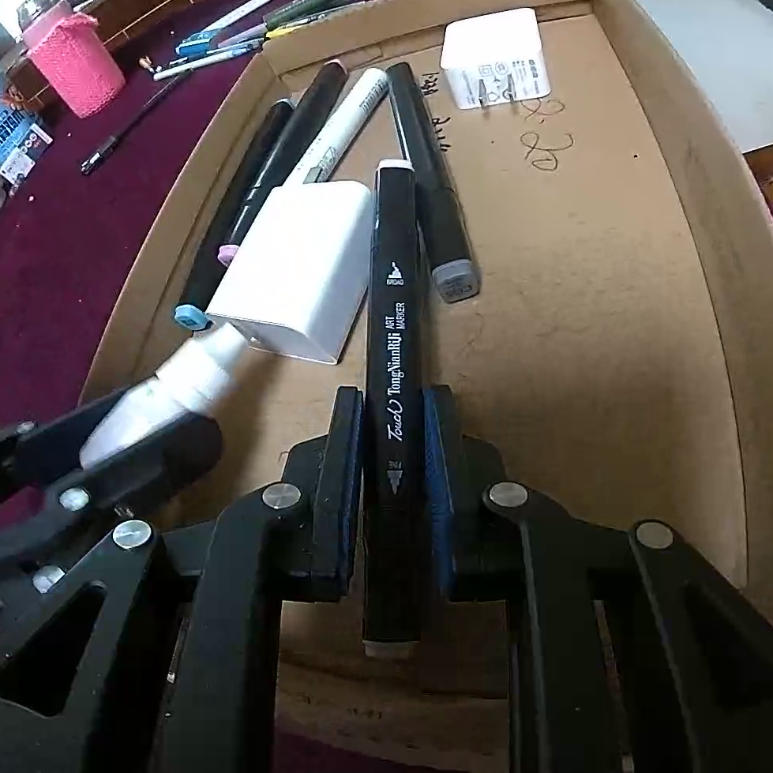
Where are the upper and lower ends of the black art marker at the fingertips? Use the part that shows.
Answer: column 395, row 159 and column 391, row 657
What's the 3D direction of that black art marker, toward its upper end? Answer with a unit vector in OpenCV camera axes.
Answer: [0.01, -0.92, 0.39]
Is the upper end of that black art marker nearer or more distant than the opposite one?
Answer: more distant
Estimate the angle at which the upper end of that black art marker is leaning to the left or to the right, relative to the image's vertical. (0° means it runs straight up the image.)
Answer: 0°
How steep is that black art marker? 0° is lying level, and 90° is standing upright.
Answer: 1°
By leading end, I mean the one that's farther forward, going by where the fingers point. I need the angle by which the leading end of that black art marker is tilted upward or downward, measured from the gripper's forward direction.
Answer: upward by 40°
